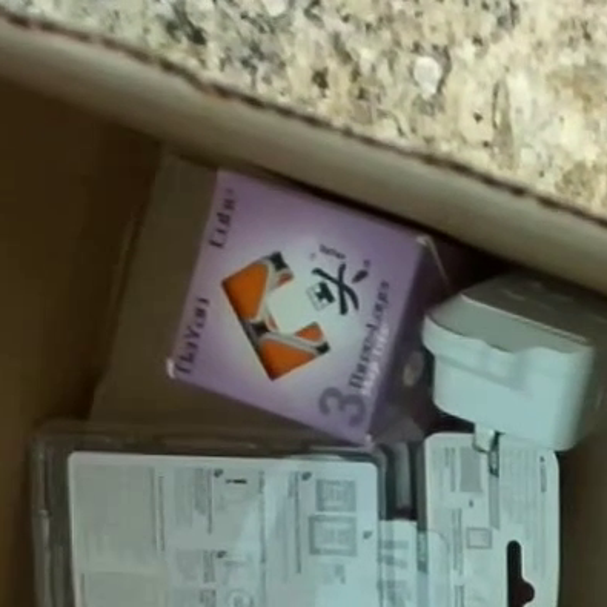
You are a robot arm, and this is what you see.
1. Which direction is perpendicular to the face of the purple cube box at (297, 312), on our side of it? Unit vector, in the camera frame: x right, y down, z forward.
(-0.48, -0.06, -0.88)
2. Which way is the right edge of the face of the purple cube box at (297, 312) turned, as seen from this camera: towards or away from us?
Towards us.
